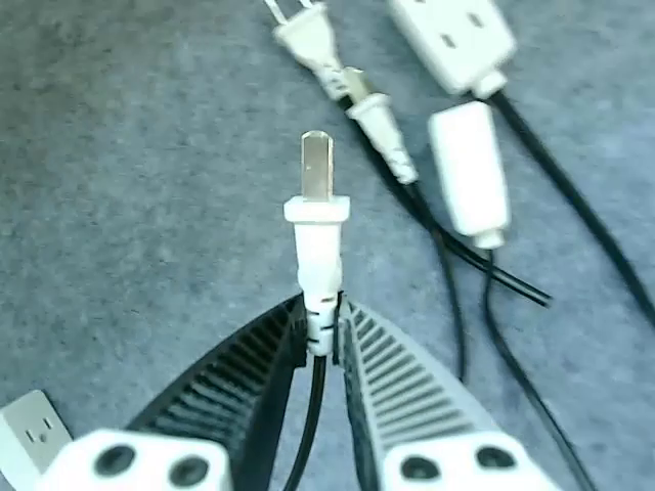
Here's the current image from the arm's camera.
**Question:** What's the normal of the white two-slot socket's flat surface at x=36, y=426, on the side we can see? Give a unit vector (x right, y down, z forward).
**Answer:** x=0.84, y=-0.47, z=-0.29

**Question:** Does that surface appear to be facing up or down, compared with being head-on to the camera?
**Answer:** up

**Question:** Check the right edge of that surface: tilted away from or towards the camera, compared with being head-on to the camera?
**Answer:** away from the camera

